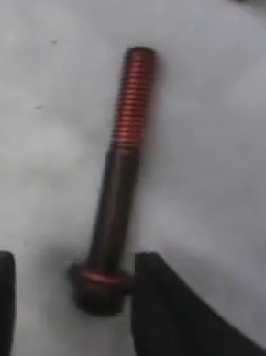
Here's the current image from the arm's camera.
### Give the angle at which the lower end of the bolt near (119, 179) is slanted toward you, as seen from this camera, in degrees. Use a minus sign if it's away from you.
-7

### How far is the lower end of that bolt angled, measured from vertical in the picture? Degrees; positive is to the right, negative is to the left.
-11

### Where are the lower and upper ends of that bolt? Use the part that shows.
(94, 314) and (145, 47)

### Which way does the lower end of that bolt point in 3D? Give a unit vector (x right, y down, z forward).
(-0.19, 0.98, 0.10)

